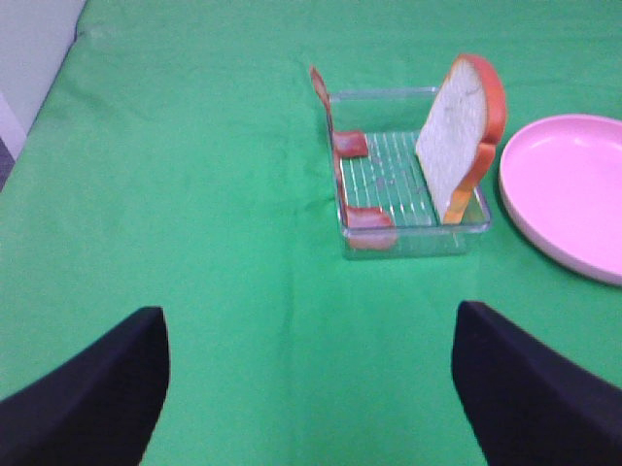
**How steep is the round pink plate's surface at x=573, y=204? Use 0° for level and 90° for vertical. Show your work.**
Normal (right, down, forward): [0.08, -0.56, -0.82]
Up: [0.03, -0.59, -0.80]
Result: 4°

